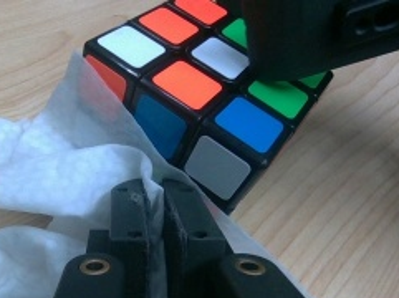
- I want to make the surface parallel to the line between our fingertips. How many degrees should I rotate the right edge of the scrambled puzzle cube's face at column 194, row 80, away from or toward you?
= Turn it toward me by 4 degrees.
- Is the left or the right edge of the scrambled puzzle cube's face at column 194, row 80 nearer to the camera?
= Left.
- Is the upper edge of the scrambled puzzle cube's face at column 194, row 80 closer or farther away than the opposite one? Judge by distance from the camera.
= Farther away.
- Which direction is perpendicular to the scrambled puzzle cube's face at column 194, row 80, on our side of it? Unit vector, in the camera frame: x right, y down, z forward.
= (0.25, -0.60, -0.75)
